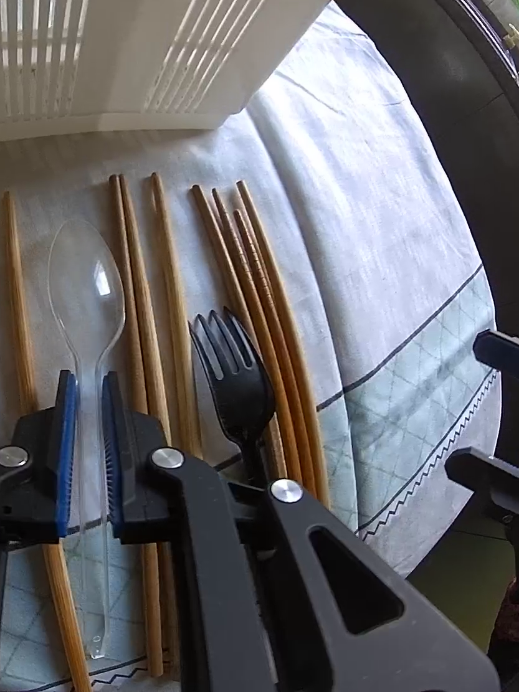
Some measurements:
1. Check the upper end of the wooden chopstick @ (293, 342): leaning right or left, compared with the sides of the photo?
Left
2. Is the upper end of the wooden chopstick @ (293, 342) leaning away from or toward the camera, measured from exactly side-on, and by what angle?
Toward the camera by 7 degrees
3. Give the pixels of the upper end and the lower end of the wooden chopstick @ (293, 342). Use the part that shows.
(237, 181) and (324, 508)
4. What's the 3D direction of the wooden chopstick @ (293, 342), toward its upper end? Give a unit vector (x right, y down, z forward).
[-0.28, -0.96, -0.08]
